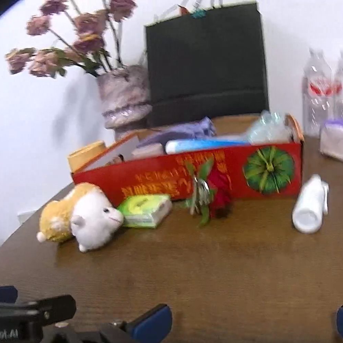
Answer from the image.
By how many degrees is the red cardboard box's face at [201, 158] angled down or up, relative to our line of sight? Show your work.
Normal (right, down, forward): x=-0.32, y=0.41, z=-0.86
Result: Down by 22°
